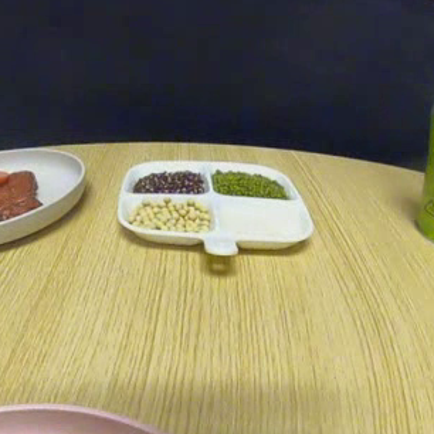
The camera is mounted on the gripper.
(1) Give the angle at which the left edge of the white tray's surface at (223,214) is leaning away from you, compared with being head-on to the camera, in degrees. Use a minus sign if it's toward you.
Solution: -1
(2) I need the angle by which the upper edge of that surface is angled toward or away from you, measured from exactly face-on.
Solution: Away by 61 degrees.
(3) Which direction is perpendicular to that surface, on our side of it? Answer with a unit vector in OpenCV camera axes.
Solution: (0.00, -0.87, -0.49)
